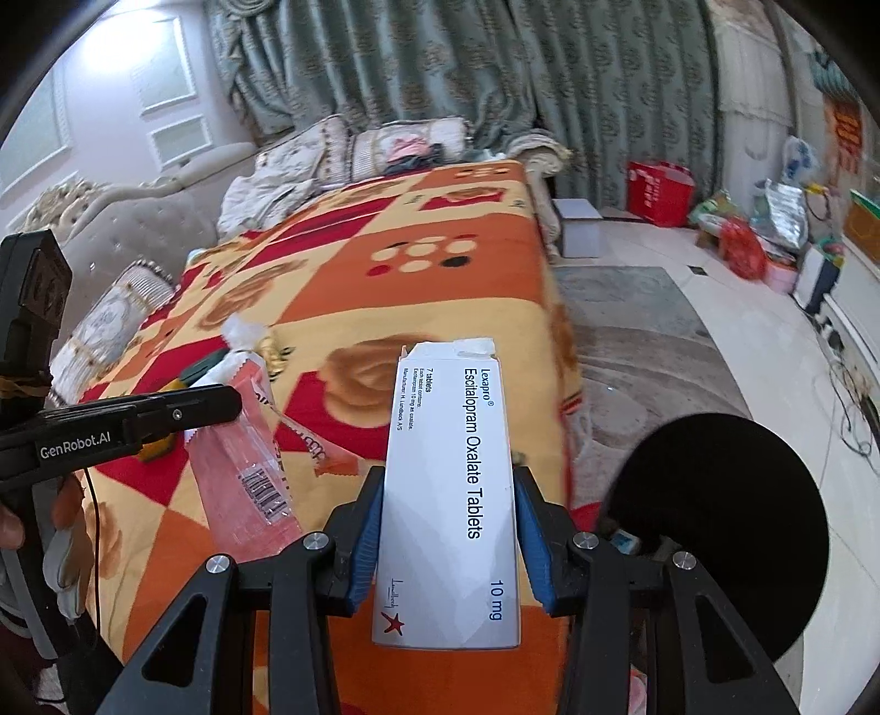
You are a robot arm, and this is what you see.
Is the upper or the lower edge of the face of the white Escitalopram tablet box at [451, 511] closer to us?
the lower edge
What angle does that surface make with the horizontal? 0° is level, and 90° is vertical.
9°
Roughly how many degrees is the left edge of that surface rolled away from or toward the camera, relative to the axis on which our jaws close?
4° away from the camera
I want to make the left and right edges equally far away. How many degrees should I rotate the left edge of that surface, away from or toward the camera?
turn it 3° toward the camera
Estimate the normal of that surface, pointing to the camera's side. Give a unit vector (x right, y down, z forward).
x=-0.07, y=-0.67, z=-0.73
